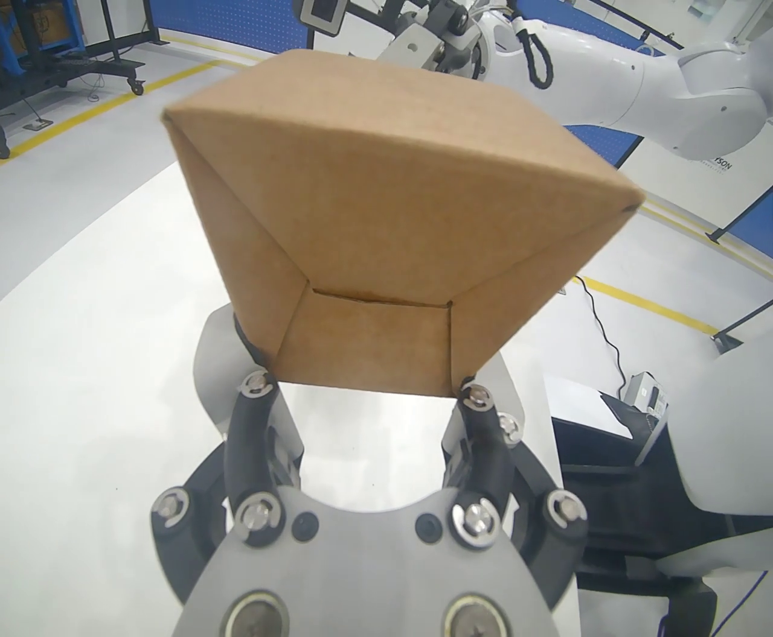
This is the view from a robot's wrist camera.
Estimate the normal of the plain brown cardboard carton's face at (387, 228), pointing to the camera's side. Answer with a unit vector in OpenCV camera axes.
(-0.06, 0.82, -0.57)
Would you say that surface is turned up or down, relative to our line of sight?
down
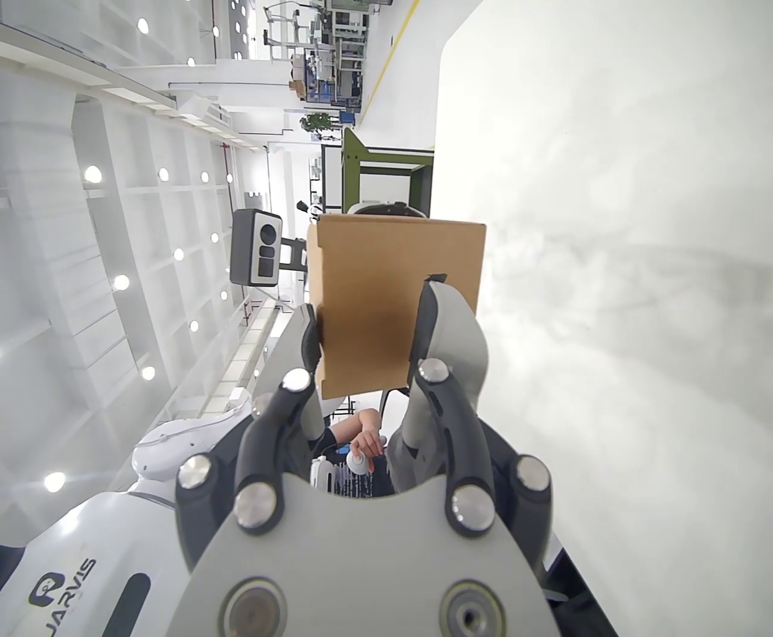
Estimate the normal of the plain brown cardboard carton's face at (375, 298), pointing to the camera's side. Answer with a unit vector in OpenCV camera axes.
(0.31, 0.32, -0.90)
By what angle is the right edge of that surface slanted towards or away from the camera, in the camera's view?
away from the camera by 16 deg
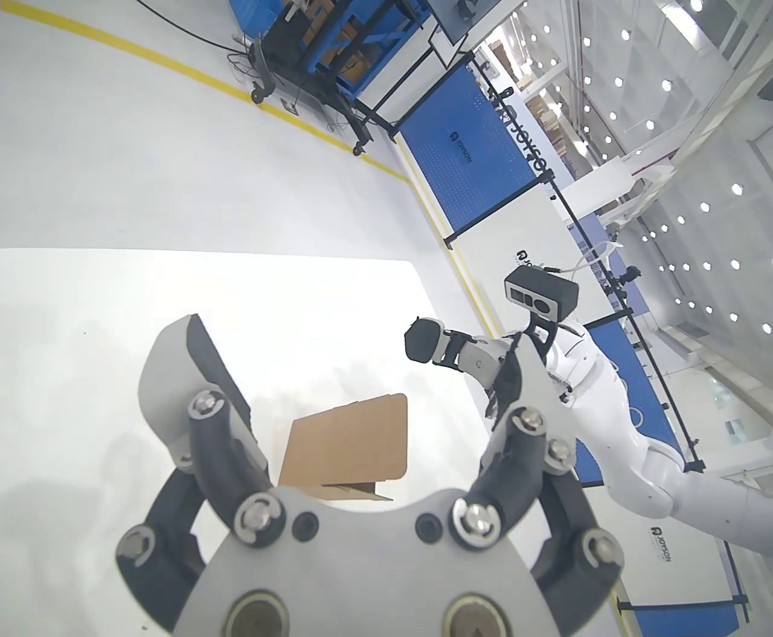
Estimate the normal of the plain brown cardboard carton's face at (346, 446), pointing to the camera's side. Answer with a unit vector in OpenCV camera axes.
(-0.58, -0.57, -0.58)
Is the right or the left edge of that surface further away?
the left edge
